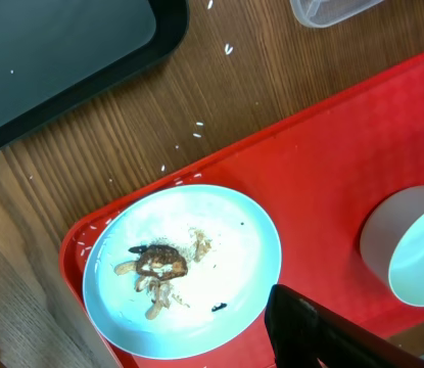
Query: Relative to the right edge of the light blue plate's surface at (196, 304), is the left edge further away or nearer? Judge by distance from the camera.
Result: Nearer.
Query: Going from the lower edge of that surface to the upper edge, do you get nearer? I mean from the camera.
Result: Yes.
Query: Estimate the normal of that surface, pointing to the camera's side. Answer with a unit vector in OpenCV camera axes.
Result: (0.37, 0.33, -0.87)
